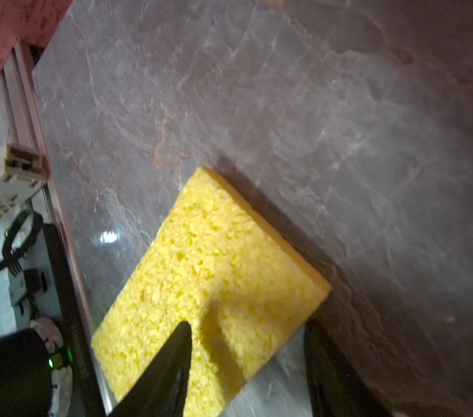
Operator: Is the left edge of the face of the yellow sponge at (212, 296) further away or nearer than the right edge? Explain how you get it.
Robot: Normal (right, down, forward): x=-0.48, y=-0.06, z=-0.88
Result: Further away
